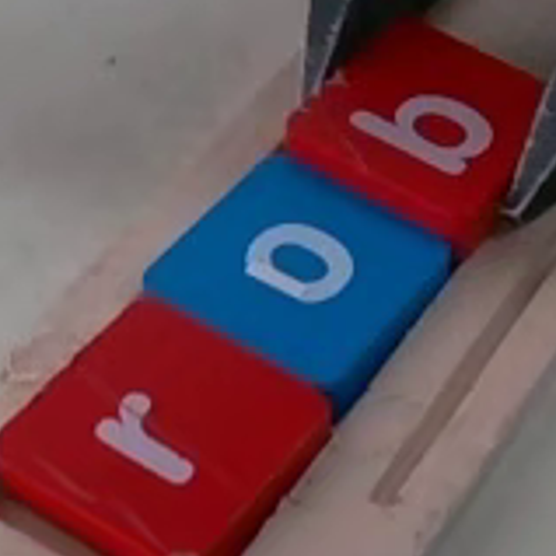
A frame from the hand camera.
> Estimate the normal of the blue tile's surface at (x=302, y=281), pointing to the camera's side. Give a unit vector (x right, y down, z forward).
[0.02, -0.67, -0.74]
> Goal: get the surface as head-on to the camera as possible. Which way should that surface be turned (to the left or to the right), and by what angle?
turn it 3° to the left
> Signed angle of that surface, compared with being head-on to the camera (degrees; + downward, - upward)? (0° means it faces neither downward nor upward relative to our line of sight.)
-42
